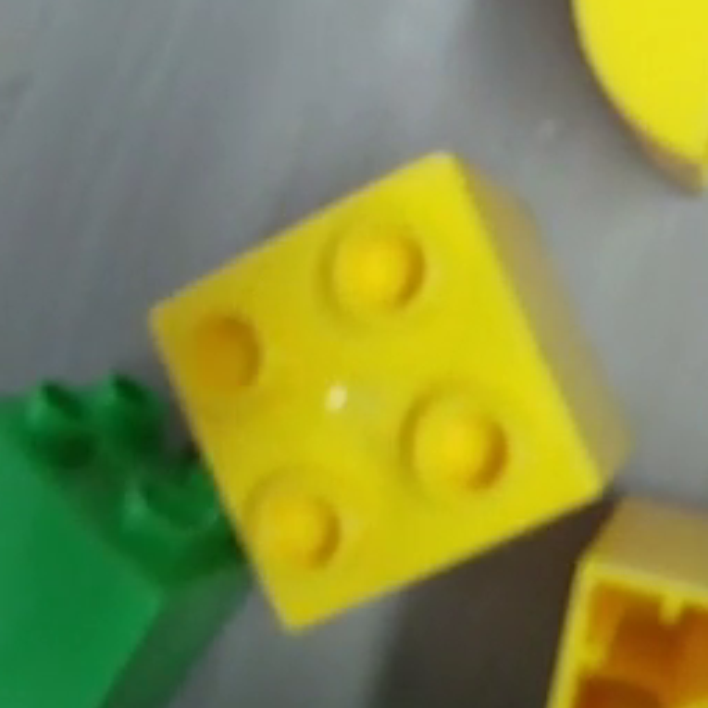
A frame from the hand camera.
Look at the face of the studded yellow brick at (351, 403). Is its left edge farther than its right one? yep
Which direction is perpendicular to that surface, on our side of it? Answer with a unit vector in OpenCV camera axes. x=-0.31, y=0.04, z=-0.95
